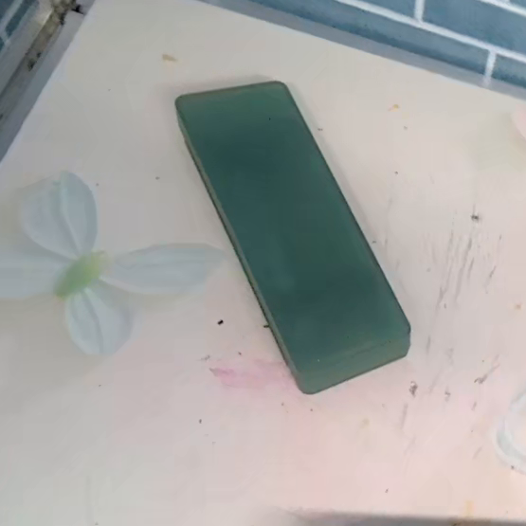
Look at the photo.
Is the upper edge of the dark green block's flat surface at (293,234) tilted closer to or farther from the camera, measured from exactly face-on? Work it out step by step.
Normal (right, down, forward): (-0.08, -0.54, -0.84)
Result: Farther.
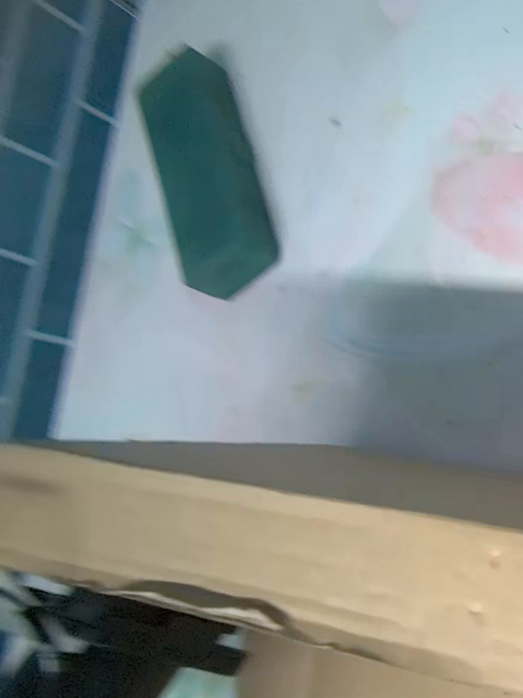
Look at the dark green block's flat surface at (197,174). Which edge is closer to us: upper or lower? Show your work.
Normal (right, down, forward): (-0.81, -0.23, -0.54)
Result: Lower.
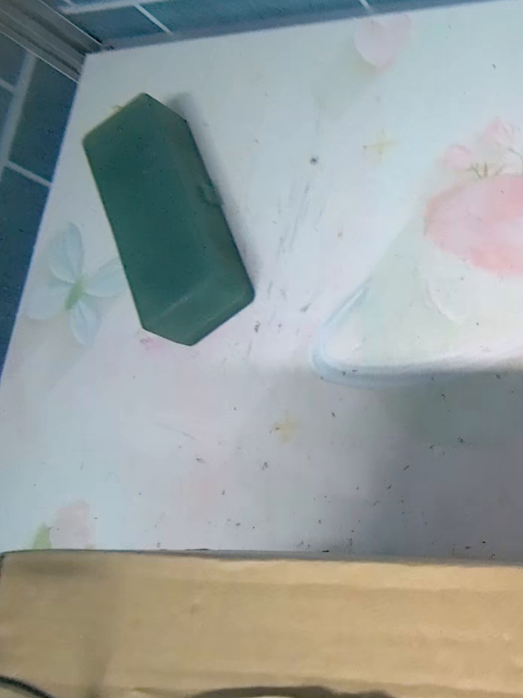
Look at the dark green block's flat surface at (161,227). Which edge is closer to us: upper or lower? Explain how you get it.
Normal (right, down, forward): (-0.74, -0.33, -0.59)
Result: Lower.
